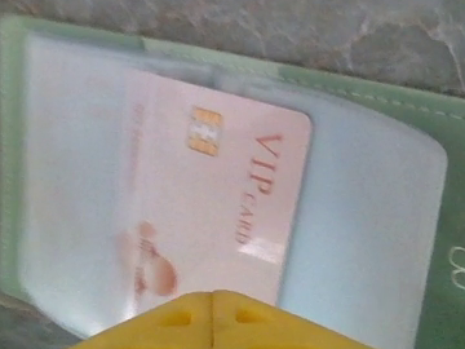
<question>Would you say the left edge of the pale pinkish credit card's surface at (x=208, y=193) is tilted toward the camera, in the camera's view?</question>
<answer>No</answer>
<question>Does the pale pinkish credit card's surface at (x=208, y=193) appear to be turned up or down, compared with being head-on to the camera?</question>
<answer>Down</answer>
